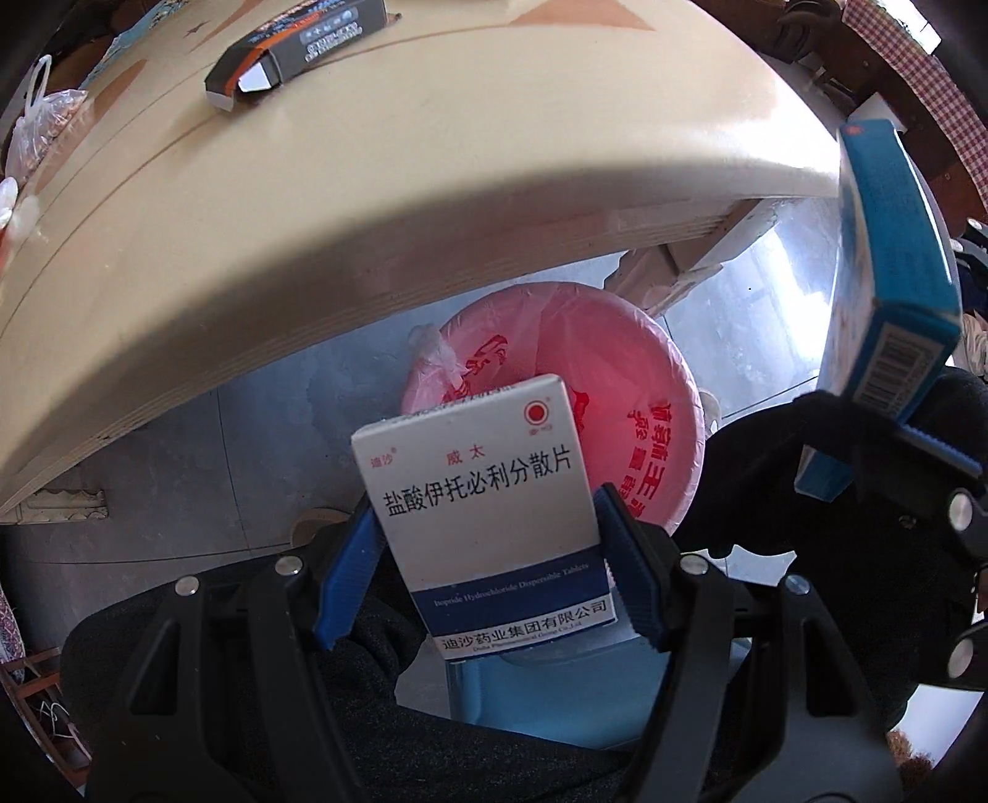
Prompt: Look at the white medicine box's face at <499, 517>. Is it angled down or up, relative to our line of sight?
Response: Down.

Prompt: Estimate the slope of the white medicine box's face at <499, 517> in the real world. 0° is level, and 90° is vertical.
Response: 12°.

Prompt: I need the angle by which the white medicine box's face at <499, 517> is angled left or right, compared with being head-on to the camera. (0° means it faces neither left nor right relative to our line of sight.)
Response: 3° right.

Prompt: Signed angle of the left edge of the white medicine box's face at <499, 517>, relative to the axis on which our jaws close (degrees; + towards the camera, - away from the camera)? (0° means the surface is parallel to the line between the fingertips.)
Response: 1

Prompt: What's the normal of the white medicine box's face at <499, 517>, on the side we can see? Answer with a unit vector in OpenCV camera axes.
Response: x=0.03, y=0.09, z=-1.00

